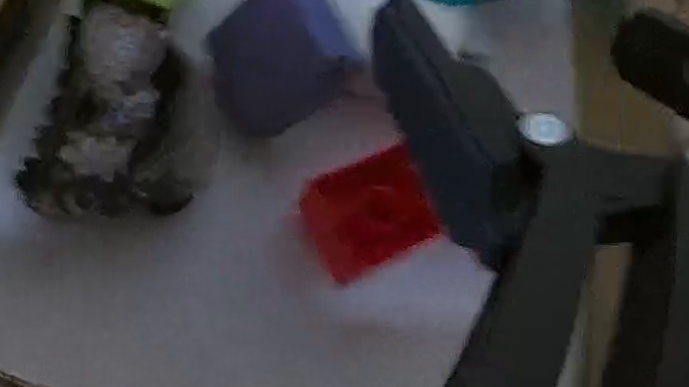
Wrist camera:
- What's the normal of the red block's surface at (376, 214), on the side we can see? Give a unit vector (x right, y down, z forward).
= (0.26, -0.38, -0.89)
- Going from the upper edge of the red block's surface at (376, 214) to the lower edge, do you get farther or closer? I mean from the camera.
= Closer
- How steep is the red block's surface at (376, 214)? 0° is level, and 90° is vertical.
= 3°
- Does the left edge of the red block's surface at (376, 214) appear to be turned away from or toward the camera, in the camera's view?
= Toward
